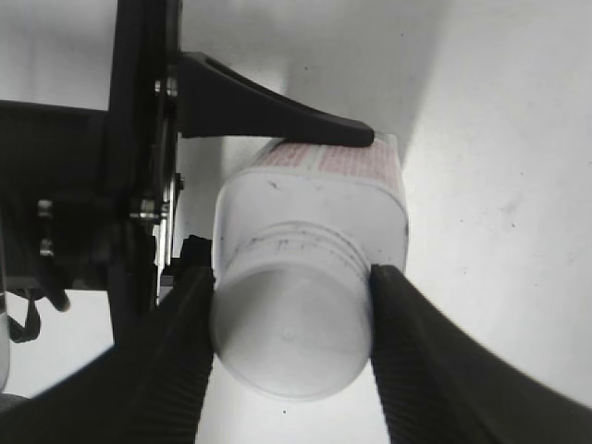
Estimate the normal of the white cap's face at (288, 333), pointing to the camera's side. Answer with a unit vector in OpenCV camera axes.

[-0.20, 0.32, -0.92]

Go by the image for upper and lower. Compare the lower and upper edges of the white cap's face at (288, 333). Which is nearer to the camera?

The upper edge.

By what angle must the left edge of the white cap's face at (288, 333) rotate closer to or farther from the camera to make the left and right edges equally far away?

Turn it closer to the camera by 15°.

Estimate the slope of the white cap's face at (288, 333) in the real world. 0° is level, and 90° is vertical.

4°.

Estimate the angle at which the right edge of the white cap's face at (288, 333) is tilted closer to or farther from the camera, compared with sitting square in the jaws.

Closer to the camera by 13°.

